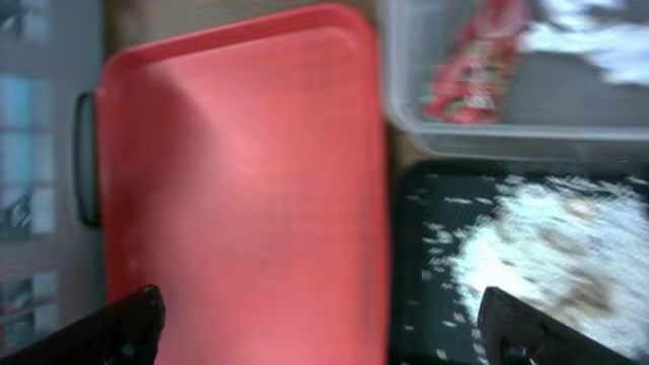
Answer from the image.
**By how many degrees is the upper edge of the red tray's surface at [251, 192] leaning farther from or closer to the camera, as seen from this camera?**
closer by 3 deg

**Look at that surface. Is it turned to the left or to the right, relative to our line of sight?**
left

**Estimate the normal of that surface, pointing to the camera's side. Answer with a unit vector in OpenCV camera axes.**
(-0.29, 0.02, -0.96)

